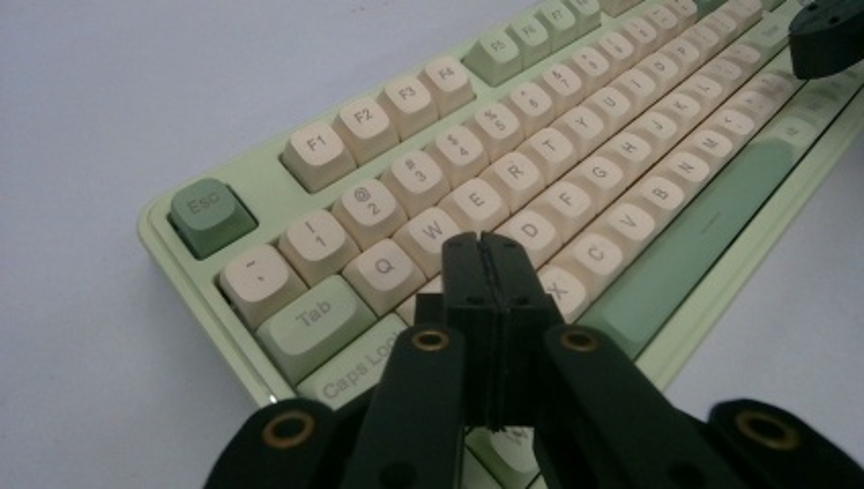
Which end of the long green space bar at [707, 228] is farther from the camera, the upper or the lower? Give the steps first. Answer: Ends: upper [843, 78]; lower [603, 344]
Axis, lower to upper (right, down, forward): x=0.73, y=-0.54, z=0.41
Result: upper
